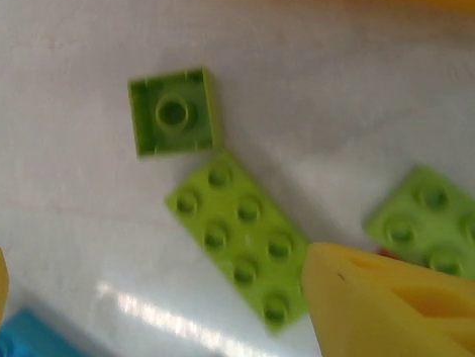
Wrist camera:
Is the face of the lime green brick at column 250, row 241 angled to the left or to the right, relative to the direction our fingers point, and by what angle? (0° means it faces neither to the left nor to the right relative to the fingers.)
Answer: 19° to the left.
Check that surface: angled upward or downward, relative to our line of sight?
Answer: Downward.
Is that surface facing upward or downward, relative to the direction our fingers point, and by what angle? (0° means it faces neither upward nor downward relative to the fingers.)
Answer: 29° upward.
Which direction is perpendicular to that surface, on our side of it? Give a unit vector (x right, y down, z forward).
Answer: x=-0.08, y=0.11, z=-0.99
